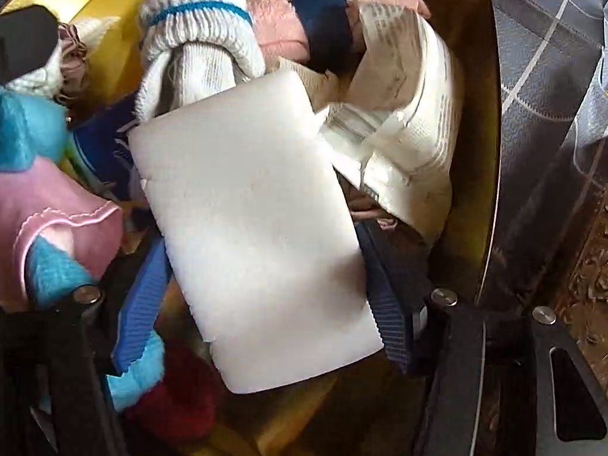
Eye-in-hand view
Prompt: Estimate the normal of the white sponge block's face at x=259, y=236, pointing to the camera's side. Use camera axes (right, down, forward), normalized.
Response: [0.09, 0.13, -0.99]

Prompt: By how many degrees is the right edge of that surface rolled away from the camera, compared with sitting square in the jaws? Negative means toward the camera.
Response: -1

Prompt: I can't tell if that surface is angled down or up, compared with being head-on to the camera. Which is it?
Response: down

